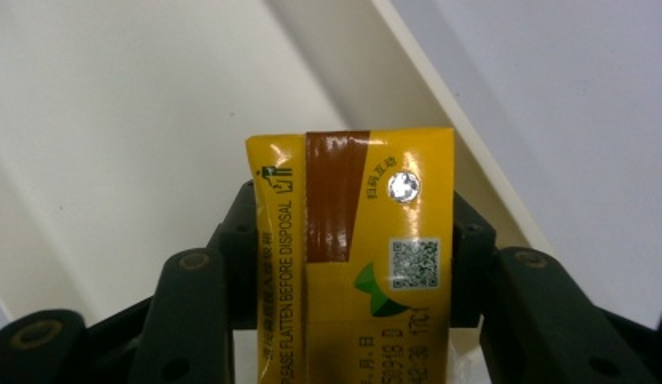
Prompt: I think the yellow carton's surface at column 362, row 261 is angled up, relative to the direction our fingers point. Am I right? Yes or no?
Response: Yes.

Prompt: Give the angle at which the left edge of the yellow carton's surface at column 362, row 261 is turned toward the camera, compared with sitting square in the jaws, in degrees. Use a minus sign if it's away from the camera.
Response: -1

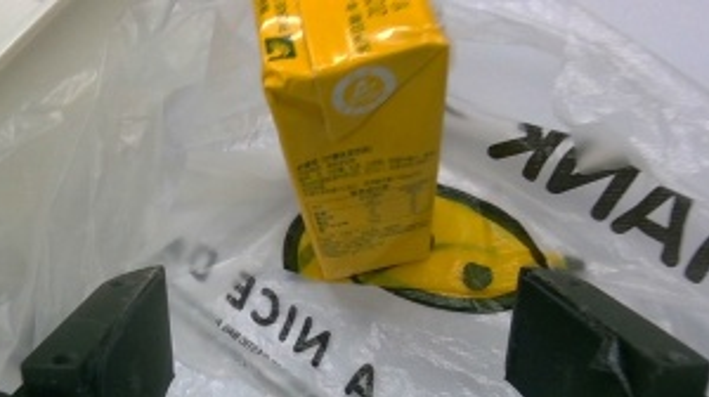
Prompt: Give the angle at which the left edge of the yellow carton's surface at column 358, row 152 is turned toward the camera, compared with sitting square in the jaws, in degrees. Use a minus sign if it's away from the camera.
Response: 8

